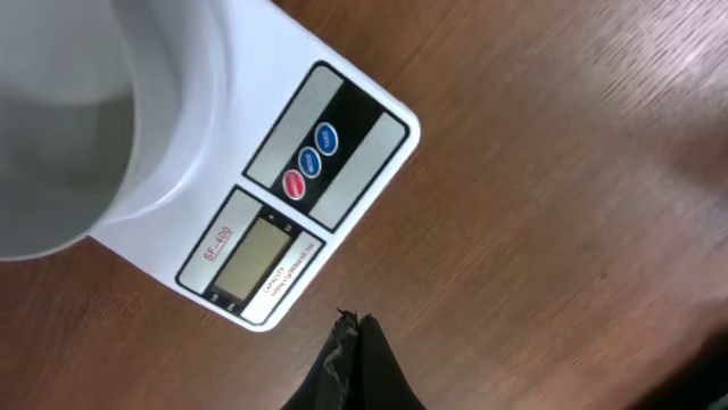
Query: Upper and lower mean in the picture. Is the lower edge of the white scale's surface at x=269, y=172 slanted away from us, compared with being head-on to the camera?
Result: yes
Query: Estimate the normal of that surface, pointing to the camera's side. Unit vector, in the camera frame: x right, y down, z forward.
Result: [0.03, 0.32, -0.95]
